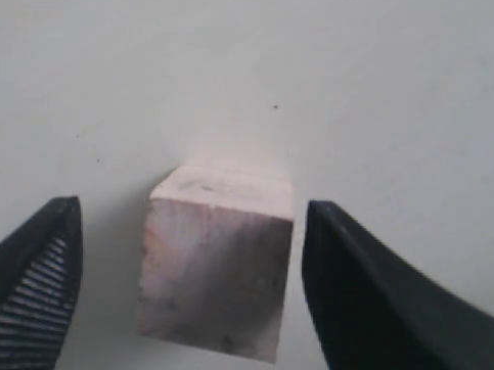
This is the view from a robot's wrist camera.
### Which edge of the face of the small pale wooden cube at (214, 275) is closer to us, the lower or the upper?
The upper edge

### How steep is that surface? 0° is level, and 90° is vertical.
2 degrees

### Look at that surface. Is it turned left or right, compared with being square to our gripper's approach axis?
Left

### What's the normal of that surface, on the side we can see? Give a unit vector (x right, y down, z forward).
[-0.07, 0.23, -0.97]

